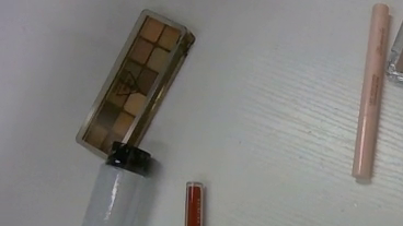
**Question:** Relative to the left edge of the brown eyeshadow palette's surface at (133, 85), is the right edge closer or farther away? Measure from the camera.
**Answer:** closer

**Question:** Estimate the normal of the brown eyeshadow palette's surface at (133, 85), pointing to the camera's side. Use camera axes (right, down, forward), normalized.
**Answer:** (-0.51, -0.36, -0.78)

